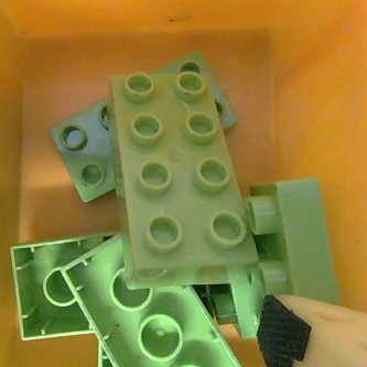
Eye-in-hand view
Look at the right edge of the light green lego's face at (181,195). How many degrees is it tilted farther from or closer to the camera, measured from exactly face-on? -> 10 deg farther
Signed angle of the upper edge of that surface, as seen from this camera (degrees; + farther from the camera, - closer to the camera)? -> 24
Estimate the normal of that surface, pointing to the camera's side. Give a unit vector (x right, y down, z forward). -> [0.16, -0.42, -0.89]
